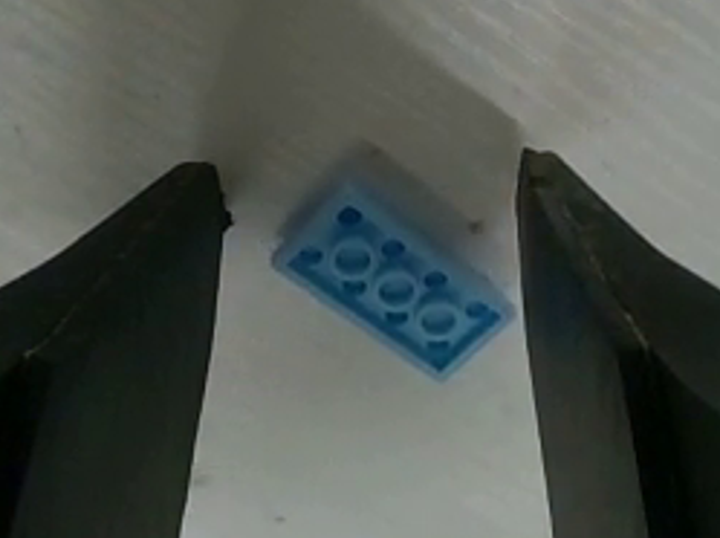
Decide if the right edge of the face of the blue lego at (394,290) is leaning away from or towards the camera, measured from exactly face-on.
Away from the camera
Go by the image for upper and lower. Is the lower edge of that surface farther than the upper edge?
Yes
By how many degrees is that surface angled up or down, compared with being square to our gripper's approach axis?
27° up
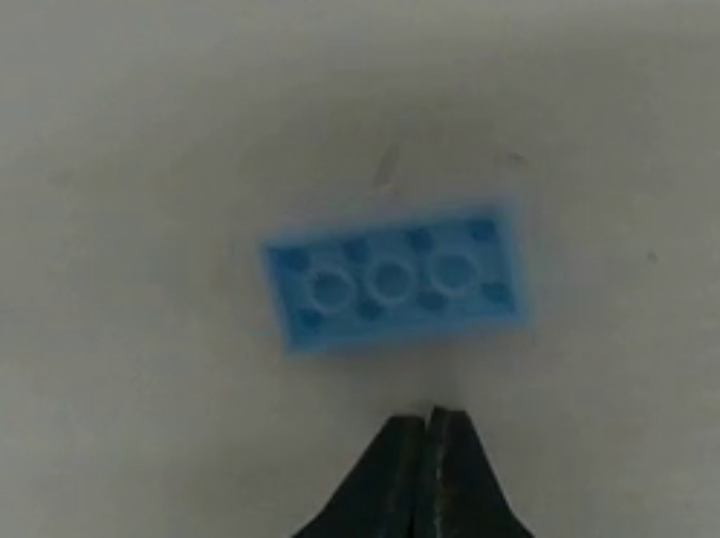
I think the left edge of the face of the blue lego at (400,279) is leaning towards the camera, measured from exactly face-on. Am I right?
No
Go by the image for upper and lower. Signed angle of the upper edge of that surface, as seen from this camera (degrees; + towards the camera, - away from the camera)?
20
